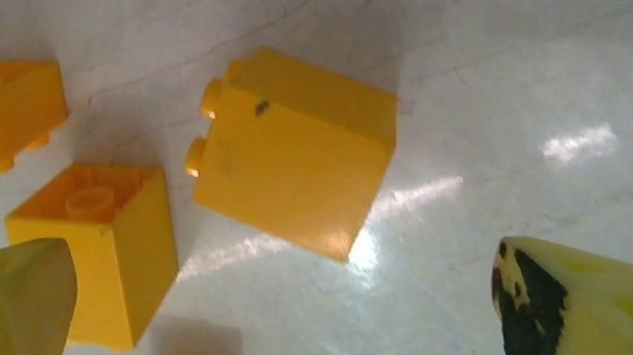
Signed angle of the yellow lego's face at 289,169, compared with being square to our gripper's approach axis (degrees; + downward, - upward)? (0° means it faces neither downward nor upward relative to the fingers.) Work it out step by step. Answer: Normal (right, down, forward): (-0.15, 0.43, -0.89)
Fingers: (-0.06, -0.62, 0.78)
Result: -12
